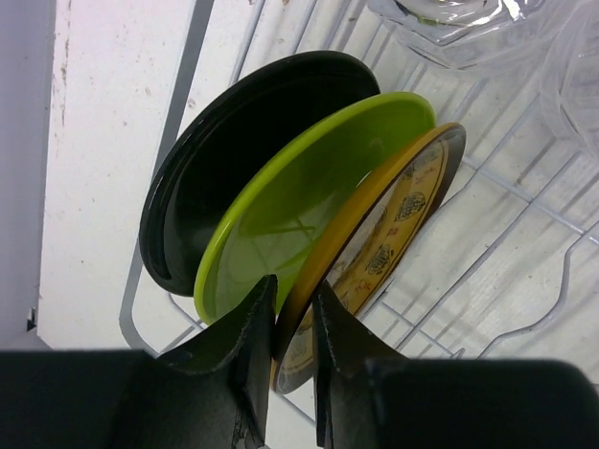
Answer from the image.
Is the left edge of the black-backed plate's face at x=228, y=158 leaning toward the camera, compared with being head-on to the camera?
Yes.
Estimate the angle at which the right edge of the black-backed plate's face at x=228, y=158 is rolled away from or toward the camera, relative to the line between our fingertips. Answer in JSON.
{"direction": "away", "degrees": 36}
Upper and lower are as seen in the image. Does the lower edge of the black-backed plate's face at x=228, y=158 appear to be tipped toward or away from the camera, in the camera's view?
Away.
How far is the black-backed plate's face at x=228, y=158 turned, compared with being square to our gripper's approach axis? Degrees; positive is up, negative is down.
-3
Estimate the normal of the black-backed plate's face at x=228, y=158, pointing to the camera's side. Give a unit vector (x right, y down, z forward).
(0.57, 0.62, -0.54)
